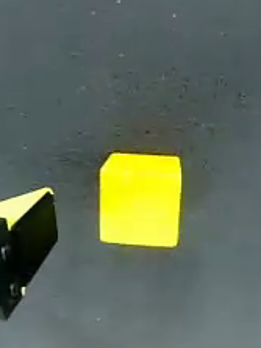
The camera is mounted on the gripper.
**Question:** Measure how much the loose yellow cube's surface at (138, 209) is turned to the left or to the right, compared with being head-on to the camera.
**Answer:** 2° left.

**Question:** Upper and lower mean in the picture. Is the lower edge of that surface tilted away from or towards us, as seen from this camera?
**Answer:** Away.

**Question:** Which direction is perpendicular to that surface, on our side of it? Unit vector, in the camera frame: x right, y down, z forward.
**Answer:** (-0.06, 0.20, -0.98)

